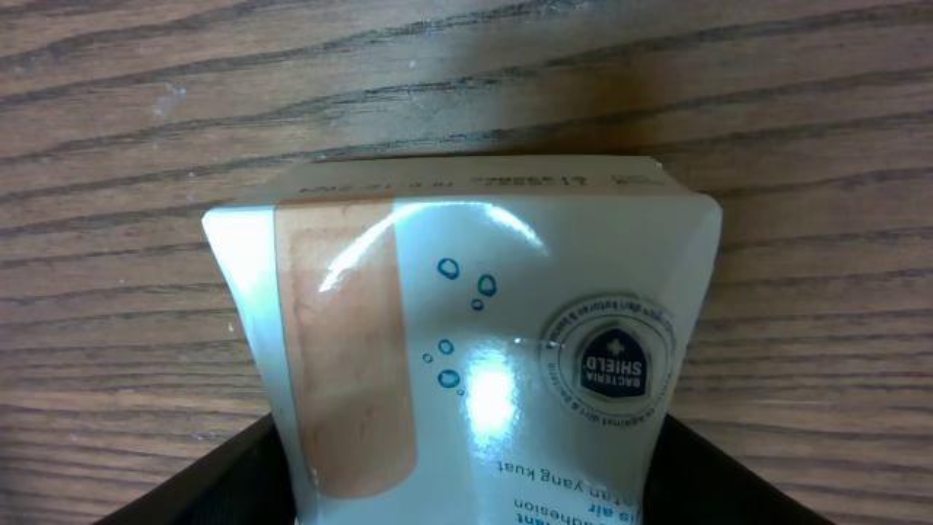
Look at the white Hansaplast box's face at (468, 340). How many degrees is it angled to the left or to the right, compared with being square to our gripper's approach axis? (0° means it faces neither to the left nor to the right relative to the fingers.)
to the left by 7°
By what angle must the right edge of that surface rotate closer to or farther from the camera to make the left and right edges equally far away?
turn it farther from the camera by 8°
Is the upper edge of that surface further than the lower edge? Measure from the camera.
no
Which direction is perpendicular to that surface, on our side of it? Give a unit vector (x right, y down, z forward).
x=-0.12, y=0.30, z=-0.95
